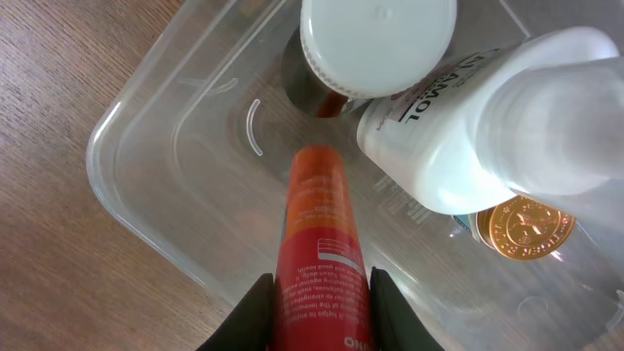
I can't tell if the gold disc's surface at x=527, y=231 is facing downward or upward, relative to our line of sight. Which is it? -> downward
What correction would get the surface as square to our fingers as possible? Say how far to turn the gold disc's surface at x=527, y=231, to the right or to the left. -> turn it 1° to the left
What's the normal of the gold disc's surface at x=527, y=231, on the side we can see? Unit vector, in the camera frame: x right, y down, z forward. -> x=0.01, y=0.30, z=-0.95
